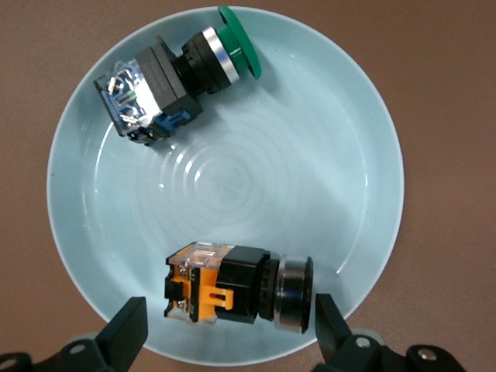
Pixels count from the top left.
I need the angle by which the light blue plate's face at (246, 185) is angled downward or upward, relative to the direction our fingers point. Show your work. Normal (right, down, forward): (-0.07, -0.03, -1.00)
Fingers: (0.01, -0.08, 1.00)
Result: upward by 6°
